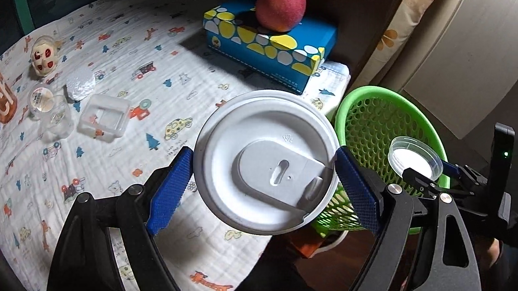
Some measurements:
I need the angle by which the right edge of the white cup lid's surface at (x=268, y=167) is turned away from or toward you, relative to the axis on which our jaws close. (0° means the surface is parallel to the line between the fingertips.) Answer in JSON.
{"direction": "away", "degrees": 5}
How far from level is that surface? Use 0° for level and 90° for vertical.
31°
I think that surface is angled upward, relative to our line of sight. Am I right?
No
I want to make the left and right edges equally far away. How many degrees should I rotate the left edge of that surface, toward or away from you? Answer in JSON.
{"turn": "away", "degrees": 8}
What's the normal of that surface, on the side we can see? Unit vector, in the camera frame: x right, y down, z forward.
[0.09, 0.07, -0.99]
